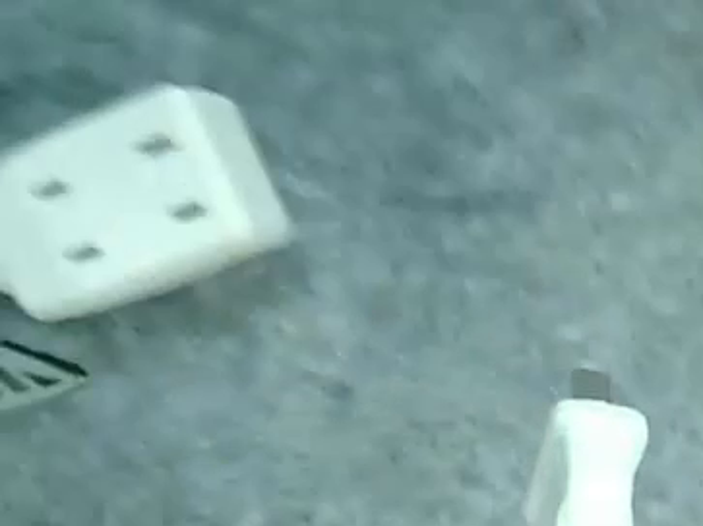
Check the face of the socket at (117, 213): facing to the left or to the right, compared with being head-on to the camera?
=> to the left
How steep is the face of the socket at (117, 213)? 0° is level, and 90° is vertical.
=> 4 degrees
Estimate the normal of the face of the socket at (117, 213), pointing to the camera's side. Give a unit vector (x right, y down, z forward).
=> [-0.33, 0.05, -0.94]
